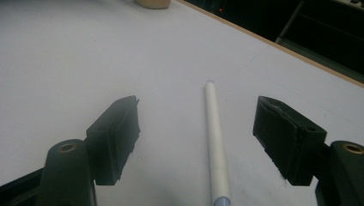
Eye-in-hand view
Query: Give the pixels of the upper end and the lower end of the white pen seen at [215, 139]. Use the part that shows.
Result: [209, 81] and [221, 205]
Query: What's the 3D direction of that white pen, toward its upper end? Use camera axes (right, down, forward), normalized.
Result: [0.05, -0.66, 0.75]
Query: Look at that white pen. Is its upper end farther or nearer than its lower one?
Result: farther
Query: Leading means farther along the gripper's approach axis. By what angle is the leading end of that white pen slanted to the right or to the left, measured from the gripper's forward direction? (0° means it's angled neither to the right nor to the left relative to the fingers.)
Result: to the right by 4 degrees
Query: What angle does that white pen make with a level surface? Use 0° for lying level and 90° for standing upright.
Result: 0 degrees
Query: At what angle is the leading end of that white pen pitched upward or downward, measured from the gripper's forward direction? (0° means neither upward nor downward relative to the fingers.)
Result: upward by 23 degrees
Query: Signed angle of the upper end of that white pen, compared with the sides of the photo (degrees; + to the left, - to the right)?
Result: 6
